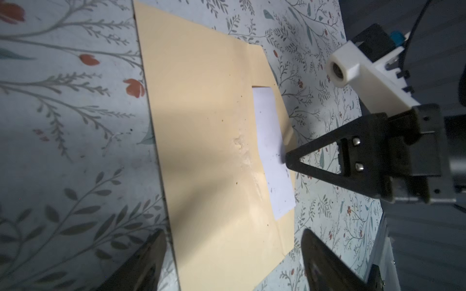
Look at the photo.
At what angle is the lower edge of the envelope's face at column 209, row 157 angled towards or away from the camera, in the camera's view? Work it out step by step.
Normal (right, down, forward): (0.63, -0.12, -0.77)
Result: 5 deg towards the camera
